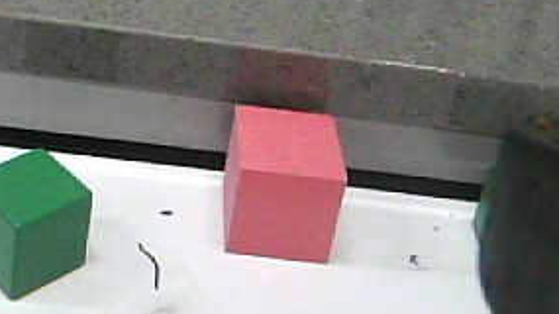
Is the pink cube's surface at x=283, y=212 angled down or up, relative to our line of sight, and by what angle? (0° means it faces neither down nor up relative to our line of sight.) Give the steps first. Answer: Normal (right, down, forward): [0.05, 0.62, -0.78]
Result: down by 42°
